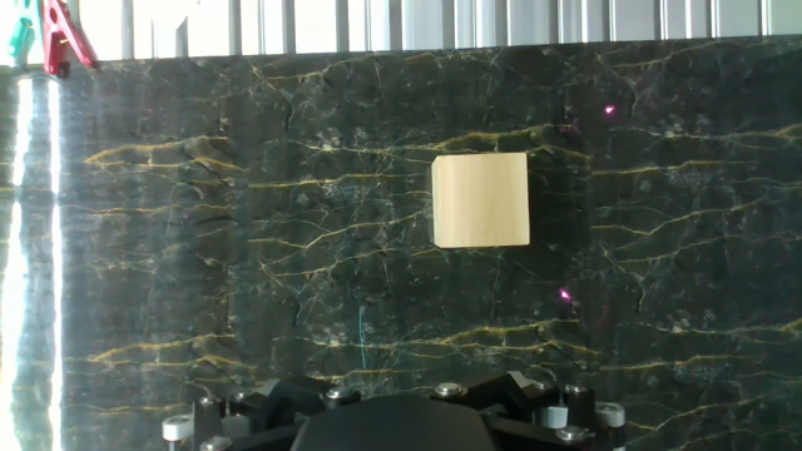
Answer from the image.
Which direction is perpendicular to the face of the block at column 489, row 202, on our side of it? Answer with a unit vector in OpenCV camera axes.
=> (-0.03, 0.00, -1.00)
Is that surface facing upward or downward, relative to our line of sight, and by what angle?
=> up by 3°
